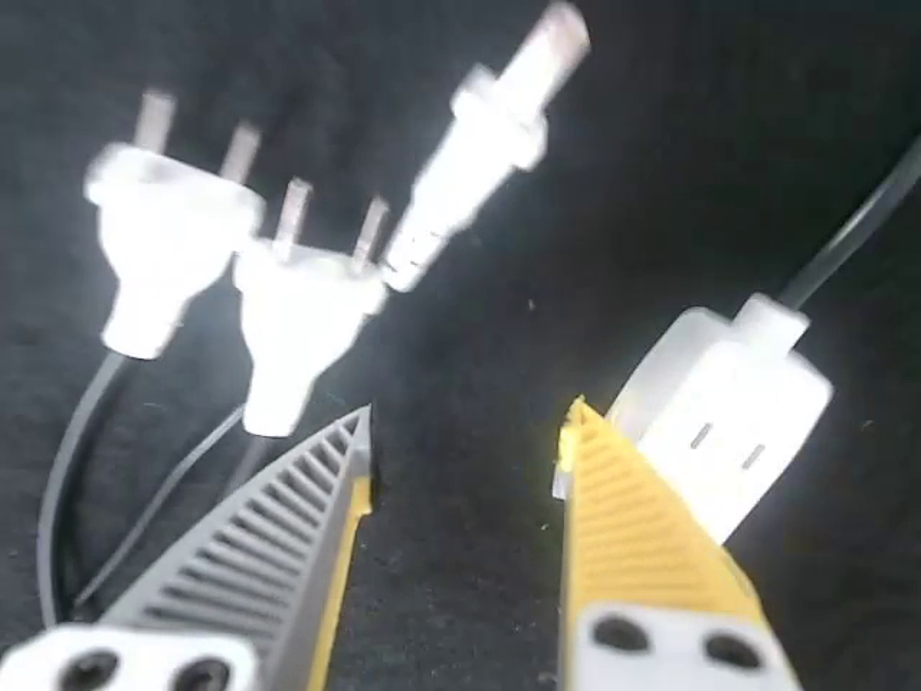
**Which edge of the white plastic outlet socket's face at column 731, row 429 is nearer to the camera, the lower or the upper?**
Upper

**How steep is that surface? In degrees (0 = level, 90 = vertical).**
4 degrees

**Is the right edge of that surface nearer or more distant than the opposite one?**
More distant

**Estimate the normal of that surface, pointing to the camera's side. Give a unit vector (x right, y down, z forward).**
[0.08, 0.37, -0.93]

